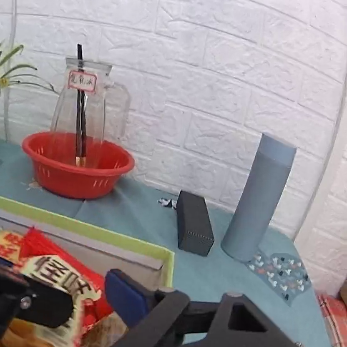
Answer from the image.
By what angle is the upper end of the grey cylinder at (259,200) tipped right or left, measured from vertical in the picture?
22° right
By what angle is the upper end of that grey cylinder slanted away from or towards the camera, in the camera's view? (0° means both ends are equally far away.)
16° towards the camera
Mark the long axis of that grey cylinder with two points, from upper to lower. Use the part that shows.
(280,140) and (232,257)
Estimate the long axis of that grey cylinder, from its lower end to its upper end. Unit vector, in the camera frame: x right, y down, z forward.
(0.30, -0.91, -0.30)
